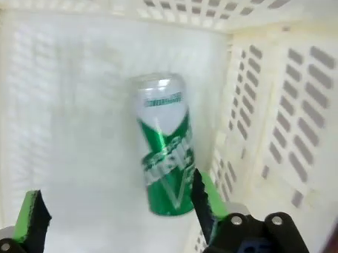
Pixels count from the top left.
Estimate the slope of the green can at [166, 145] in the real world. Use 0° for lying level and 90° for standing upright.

4°

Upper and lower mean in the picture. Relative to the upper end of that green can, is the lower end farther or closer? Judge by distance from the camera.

Farther

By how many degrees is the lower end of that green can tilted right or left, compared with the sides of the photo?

3° right

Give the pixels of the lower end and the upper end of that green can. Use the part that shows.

[168, 216] and [162, 73]

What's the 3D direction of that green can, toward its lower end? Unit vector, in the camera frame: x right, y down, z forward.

(0.05, 0.97, 0.22)

